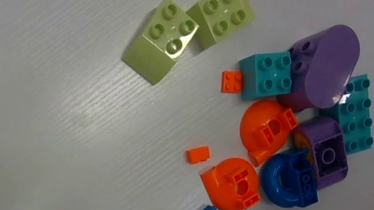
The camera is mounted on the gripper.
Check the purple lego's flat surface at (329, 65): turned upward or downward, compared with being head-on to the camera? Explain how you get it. Normal (right, down, forward): (0.42, -0.11, -0.90)
Result: up
